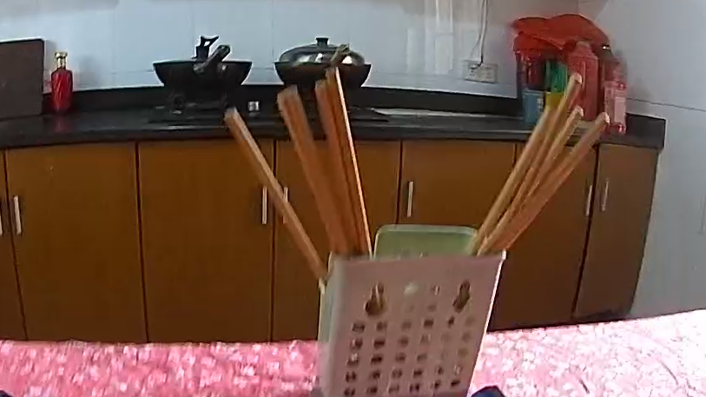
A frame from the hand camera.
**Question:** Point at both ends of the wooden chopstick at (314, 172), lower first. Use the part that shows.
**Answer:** (343, 255) and (283, 89)

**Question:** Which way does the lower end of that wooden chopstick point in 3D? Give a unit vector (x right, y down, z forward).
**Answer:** [0.25, 0.80, 0.55]

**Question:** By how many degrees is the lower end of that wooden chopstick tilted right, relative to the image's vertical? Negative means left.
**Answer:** 20

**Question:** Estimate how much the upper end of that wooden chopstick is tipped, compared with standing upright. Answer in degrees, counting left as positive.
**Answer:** 21

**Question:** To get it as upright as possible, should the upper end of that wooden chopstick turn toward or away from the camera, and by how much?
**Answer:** turn it away from the camera by 22°

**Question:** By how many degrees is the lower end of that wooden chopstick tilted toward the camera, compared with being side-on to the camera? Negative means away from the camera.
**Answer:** -30

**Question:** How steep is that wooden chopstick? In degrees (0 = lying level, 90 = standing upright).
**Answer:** 61°

